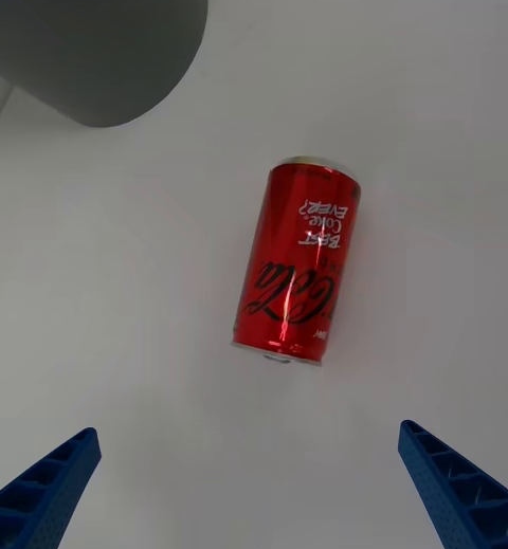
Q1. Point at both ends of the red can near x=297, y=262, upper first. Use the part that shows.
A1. x=319, y=159 and x=276, y=359

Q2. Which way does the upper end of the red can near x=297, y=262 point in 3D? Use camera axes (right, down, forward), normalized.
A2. x=0.21, y=-0.97, z=0.13

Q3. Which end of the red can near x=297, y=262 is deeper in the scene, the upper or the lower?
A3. Upper.

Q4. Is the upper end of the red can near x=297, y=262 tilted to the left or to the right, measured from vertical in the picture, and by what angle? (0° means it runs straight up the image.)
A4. Right by 12°.

